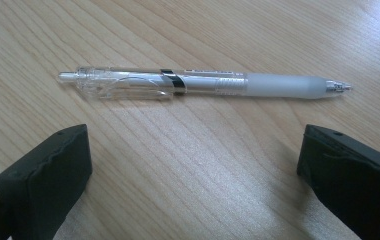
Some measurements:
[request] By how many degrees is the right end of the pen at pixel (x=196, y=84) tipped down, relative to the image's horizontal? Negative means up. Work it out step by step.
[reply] Ends: right (x=351, y=87); left (x=58, y=82)
Result: 1
